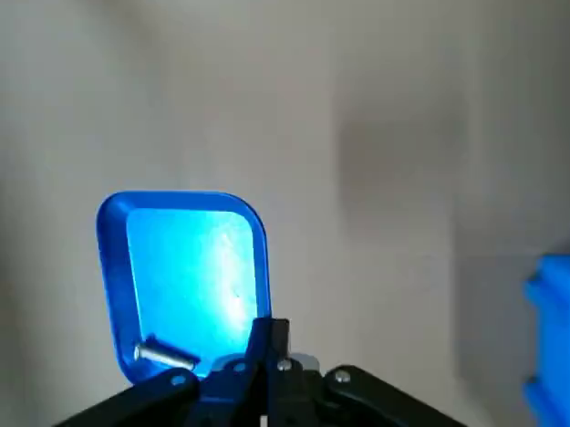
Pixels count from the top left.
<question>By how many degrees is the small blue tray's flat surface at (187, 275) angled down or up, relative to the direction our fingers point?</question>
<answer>down by 5 degrees</answer>
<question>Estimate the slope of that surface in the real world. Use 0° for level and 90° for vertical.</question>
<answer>3 degrees</answer>
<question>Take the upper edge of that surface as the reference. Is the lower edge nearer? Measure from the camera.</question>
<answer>no</answer>
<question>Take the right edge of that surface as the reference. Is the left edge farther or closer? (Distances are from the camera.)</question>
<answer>farther</answer>
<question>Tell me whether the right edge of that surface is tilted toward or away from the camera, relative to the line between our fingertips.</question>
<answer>toward</answer>
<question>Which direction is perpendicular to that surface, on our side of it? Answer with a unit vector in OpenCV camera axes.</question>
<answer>[-0.23, 0.21, -0.95]</answer>
